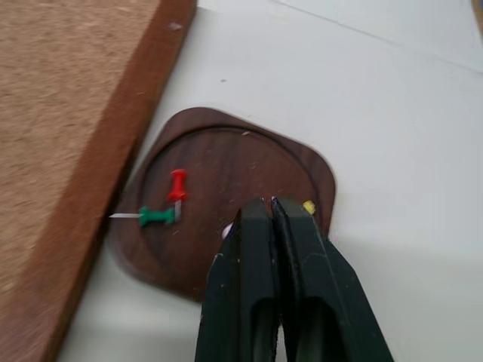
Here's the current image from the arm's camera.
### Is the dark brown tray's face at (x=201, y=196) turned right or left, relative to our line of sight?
Right.

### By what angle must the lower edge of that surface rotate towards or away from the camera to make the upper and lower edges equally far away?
Turn it 23° away from the camera.

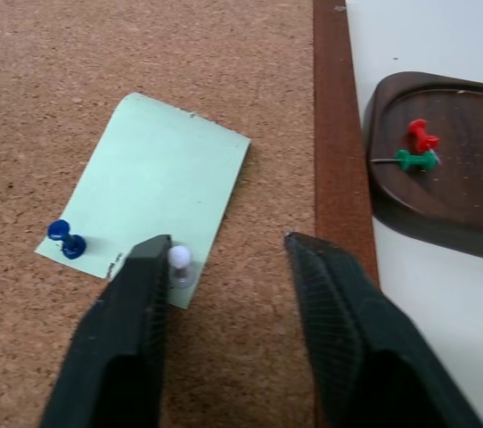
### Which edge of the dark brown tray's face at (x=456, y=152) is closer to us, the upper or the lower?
Lower.

